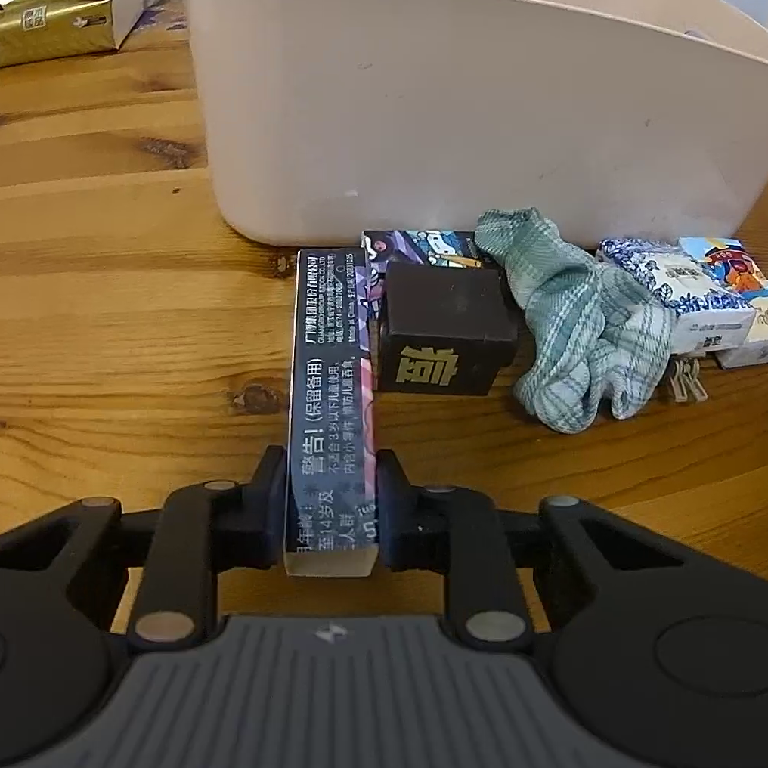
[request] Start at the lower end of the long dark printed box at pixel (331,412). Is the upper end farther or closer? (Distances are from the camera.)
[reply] Farther.
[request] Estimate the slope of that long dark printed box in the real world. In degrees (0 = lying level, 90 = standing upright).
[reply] 9 degrees.
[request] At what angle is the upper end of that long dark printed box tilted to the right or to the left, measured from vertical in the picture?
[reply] 0 degrees.
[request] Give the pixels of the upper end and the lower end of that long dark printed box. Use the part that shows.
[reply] (331,247) and (331,577)
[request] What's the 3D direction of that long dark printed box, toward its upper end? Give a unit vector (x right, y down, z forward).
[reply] x=-0.07, y=-0.73, z=0.68
